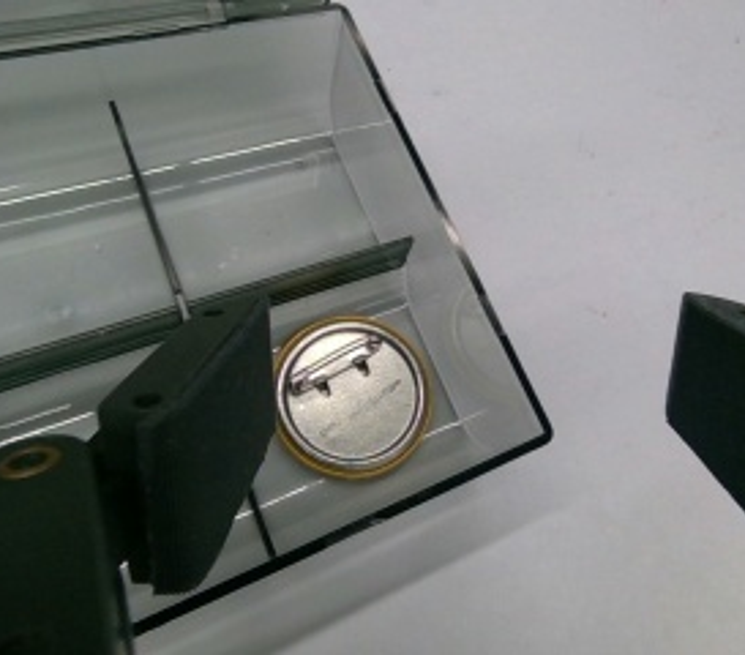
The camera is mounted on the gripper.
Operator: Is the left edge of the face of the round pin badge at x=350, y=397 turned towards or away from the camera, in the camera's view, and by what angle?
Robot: 7° towards the camera.
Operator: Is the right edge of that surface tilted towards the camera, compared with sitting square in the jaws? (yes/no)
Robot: No.
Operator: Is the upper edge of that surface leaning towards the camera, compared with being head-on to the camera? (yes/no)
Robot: No.
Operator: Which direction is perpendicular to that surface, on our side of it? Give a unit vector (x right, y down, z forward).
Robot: (0.16, -0.35, -0.92)
